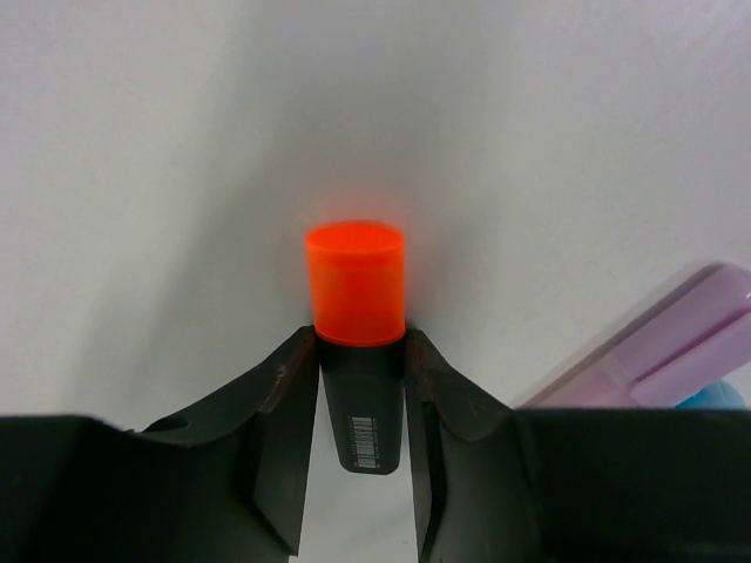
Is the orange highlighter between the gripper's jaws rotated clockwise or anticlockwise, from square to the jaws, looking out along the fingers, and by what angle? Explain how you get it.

Ends: upper [347, 221]; lower [376, 474]
Axis, lower to upper (right, down, forward): (-0.07, -0.83, -0.56)
Fingers: (0.00, -0.77, 0.64)
Result: Anticlockwise by 3°

